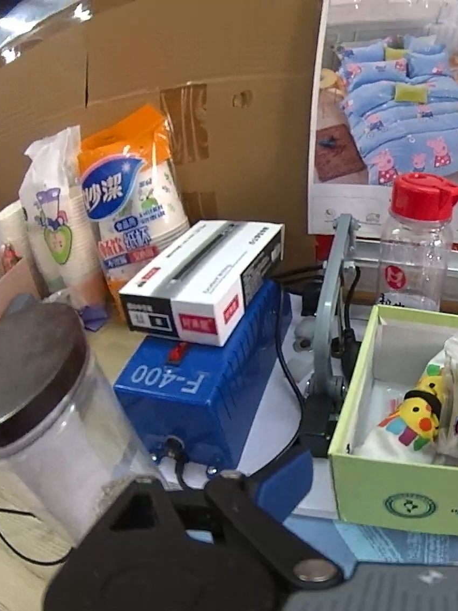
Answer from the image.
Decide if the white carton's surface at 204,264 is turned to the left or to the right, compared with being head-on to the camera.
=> Left.
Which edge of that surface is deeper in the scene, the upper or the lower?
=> Upper.
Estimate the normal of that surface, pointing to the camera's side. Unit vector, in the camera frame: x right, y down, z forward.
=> [-0.15, -0.83, -0.54]
